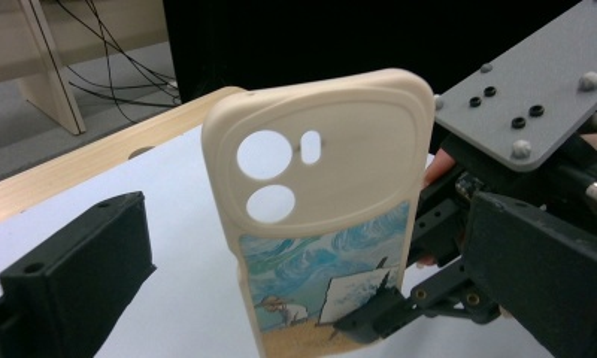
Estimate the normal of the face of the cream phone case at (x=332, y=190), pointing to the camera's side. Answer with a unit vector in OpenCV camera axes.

(0.22, 0.53, -0.82)

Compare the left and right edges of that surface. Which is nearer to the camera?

Left.

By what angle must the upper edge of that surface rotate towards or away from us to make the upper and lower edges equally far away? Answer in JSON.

{"turn": "away", "degrees": 36}

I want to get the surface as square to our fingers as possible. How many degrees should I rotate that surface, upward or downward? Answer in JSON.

{"turn": "up", "degrees": 15}

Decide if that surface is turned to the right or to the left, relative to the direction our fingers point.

Right.

